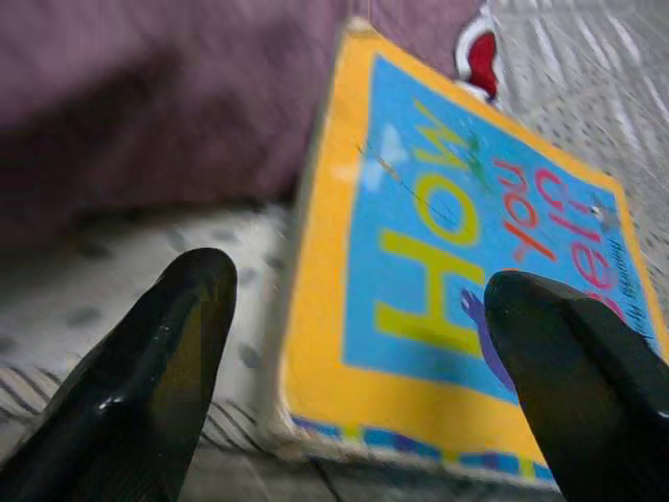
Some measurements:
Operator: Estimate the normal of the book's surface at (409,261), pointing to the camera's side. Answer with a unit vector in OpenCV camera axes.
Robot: (0.47, -0.41, -0.78)
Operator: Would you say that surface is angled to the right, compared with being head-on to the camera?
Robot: Yes.
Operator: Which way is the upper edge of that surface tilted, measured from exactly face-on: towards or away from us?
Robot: Away.
